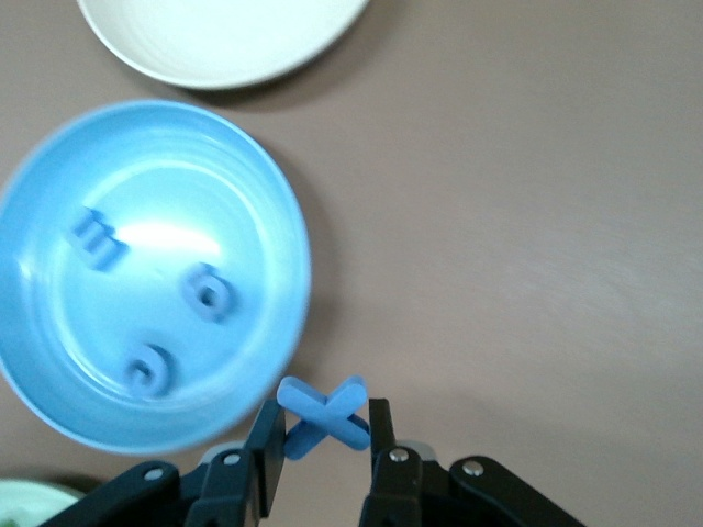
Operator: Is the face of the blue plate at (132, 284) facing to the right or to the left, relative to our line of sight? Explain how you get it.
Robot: Normal (right, down, forward): (-0.13, -0.07, -0.99)
Result: to the left
